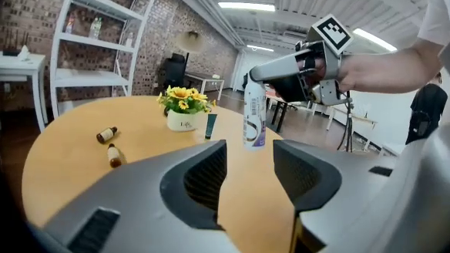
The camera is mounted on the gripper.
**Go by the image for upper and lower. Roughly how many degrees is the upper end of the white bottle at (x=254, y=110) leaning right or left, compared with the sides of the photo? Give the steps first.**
Ends: upper (x=255, y=73); lower (x=254, y=150)
Result: 1 degree right

